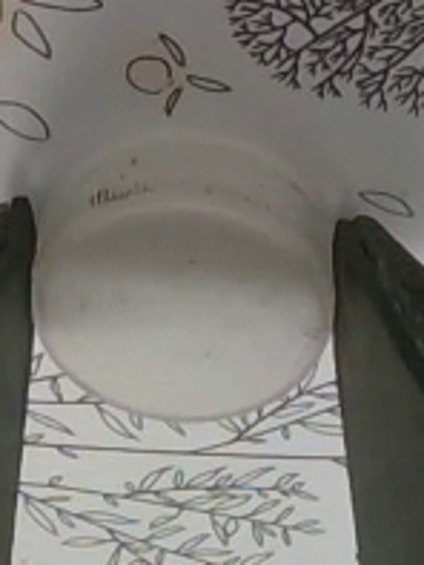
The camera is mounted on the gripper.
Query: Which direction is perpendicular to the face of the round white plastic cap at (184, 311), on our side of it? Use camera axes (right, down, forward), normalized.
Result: (0.00, 0.61, -0.79)
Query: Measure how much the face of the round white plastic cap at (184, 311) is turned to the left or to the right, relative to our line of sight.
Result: 1° left
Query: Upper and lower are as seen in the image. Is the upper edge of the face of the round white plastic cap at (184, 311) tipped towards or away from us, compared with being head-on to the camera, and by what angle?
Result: 39° towards
